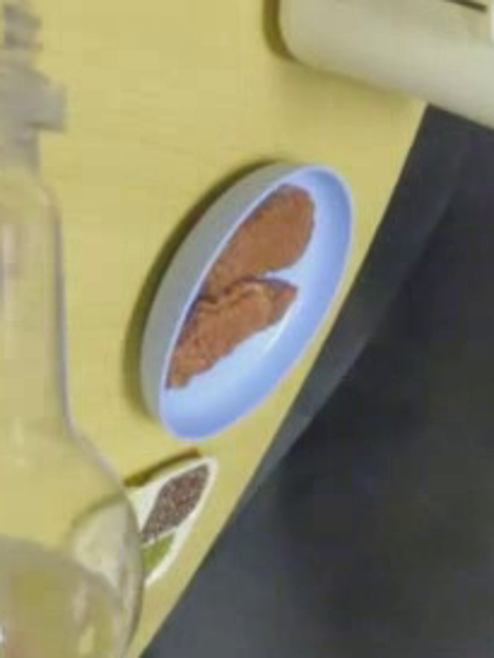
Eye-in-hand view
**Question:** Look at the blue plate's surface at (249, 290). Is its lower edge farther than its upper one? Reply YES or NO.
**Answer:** YES

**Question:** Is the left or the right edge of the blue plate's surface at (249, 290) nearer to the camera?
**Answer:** left

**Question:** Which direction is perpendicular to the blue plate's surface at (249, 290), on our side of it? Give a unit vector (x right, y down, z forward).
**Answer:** (0.78, 0.46, -0.42)

